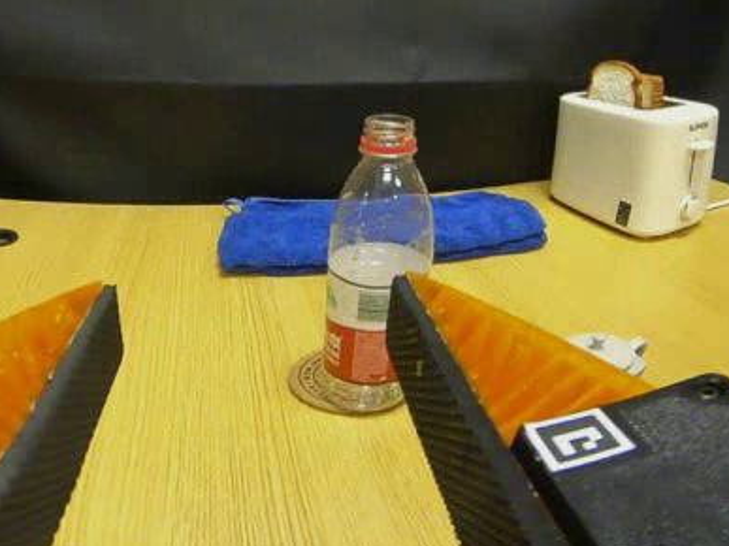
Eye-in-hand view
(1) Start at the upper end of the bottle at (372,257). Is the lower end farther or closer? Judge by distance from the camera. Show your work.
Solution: Ends: lower (341,397); upper (395,115)
Axis, upper to lower (right, down, forward): (-0.14, 0.91, 0.40)
Result: farther
